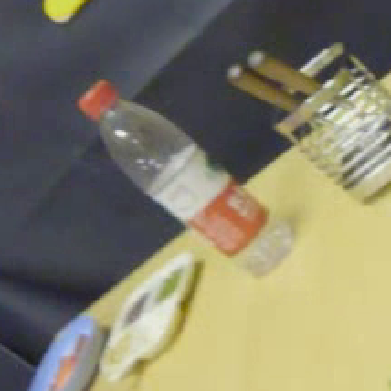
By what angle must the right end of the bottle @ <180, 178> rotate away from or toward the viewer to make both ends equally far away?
Turn it toward the viewer by 7°

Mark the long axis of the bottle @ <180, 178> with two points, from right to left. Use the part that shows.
<281, 258> and <87, 91>

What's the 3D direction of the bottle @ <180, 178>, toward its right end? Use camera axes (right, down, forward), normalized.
(0.73, 0.66, 0.15)

